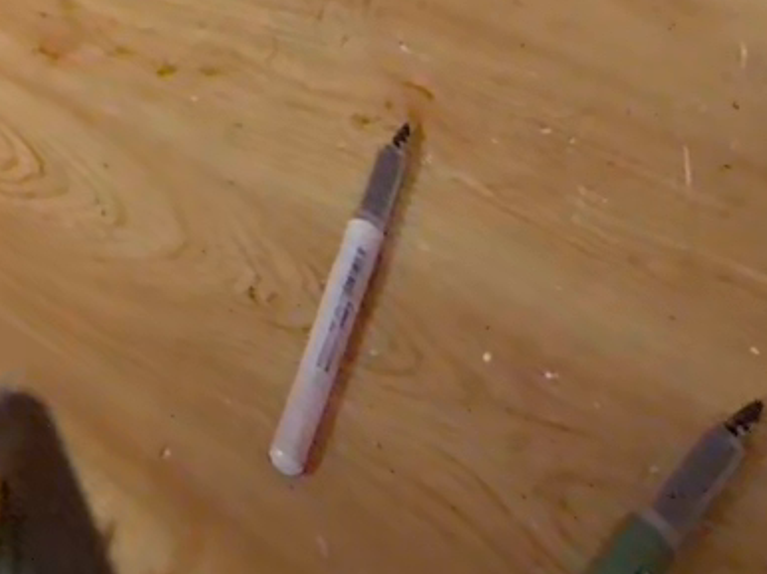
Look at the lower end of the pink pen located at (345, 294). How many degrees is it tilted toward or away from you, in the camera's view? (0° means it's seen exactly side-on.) toward by 28 degrees
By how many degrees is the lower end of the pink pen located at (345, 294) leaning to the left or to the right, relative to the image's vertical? left by 19 degrees
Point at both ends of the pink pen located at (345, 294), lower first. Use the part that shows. (283, 474) and (404, 125)
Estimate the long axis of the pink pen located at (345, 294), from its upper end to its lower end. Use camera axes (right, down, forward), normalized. (-0.33, 0.81, -0.48)
